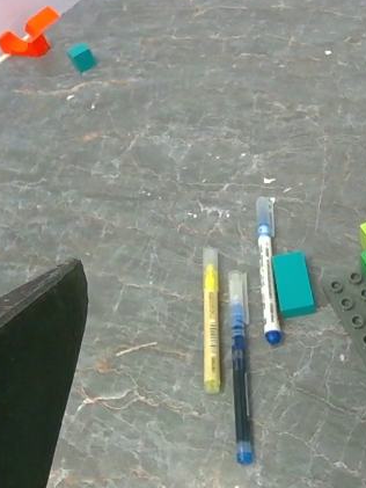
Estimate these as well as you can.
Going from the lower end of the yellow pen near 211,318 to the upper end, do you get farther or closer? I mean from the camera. Farther.
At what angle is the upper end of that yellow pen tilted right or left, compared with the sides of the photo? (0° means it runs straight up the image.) 1 deg left.
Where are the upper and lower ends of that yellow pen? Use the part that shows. 210,248 and 212,392
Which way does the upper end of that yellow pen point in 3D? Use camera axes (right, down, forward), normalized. x=0.02, y=-0.77, z=0.63
